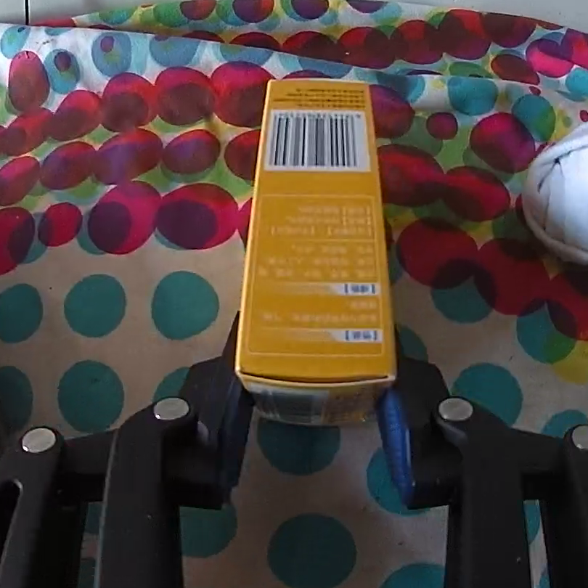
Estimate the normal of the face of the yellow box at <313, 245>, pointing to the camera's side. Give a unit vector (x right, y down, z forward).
x=-0.04, y=-0.43, z=-0.90
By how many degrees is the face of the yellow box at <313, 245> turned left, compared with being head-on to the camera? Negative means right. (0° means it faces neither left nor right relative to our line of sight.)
0
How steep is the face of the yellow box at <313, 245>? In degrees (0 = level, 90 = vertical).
1 degree
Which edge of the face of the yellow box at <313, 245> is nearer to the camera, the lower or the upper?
lower
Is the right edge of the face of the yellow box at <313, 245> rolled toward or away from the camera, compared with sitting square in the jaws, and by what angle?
toward by 1 degree
